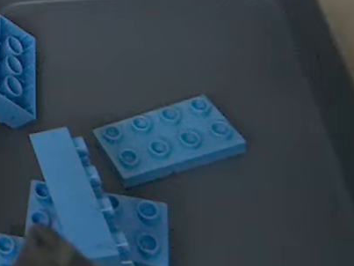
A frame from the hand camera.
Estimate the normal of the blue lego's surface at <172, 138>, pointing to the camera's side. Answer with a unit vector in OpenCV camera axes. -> (0.04, -0.57, -0.82)
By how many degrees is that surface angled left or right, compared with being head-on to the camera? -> 2 degrees right
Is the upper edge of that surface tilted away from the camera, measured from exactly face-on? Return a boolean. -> true
